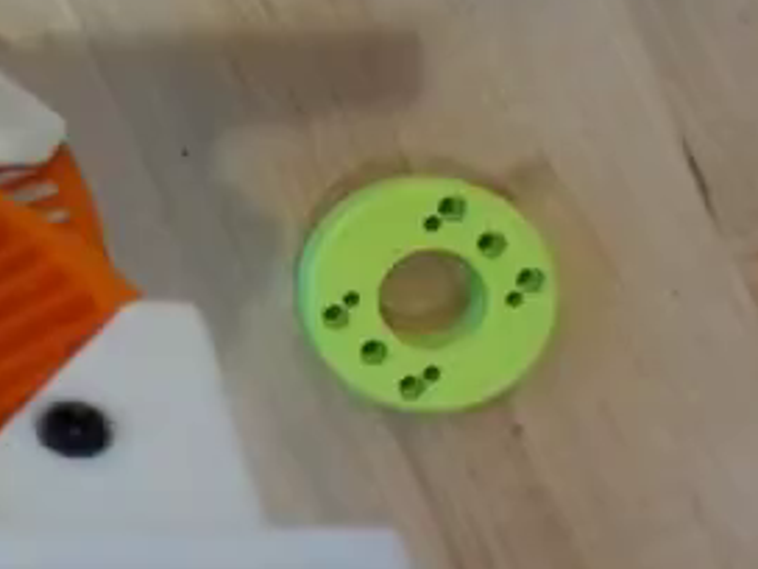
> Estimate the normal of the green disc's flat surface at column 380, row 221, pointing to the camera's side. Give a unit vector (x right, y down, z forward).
[0.26, 0.21, -0.94]
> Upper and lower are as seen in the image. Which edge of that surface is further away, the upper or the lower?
Lower
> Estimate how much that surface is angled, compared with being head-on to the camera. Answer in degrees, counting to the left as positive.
-16
